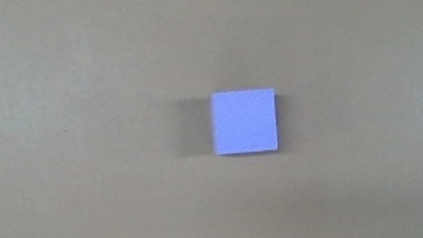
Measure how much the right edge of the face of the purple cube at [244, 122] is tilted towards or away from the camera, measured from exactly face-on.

away from the camera by 6°

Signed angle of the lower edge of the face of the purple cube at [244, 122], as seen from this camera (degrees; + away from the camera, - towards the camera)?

0

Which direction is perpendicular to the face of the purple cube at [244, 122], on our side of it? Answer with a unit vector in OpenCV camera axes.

[0.05, -0.01, -1.00]

